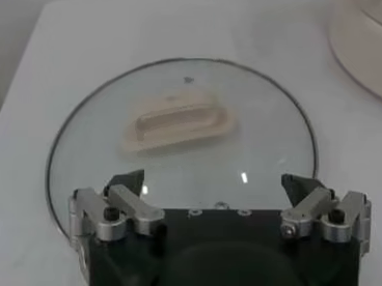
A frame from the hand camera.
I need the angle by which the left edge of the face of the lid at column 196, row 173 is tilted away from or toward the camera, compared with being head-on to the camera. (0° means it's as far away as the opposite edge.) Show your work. Normal (right, down, forward): (-0.06, -0.59, -0.80)
Result: 3 degrees away
